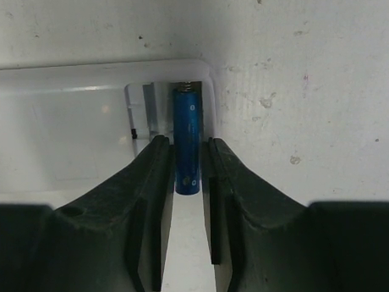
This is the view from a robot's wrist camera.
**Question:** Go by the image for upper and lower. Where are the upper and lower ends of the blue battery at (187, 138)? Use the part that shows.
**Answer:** (186, 83) and (188, 195)

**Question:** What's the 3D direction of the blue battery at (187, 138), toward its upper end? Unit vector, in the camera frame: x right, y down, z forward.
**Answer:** (-0.01, -0.92, -0.40)

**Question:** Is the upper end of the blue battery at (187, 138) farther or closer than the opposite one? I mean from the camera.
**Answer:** closer

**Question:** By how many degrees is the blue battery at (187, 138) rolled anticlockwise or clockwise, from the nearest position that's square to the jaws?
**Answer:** anticlockwise by 1 degree

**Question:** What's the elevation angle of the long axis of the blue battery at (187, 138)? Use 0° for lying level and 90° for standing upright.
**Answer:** 15 degrees

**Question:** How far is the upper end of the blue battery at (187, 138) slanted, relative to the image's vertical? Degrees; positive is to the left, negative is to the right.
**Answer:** 1

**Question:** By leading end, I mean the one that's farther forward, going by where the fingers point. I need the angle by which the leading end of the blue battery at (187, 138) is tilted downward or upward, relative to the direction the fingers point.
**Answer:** upward by 56 degrees

